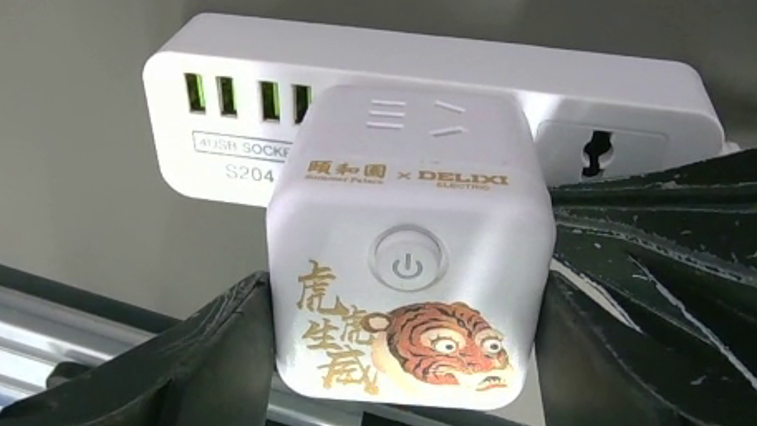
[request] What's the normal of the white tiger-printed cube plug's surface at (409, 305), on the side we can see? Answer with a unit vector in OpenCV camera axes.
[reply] [-0.06, 0.49, -0.87]
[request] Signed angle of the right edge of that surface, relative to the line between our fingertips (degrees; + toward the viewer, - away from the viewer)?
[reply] 1
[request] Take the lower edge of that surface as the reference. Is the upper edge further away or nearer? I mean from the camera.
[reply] Nearer.
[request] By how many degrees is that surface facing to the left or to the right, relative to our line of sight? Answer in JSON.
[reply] {"direction": "left", "degrees": 2}
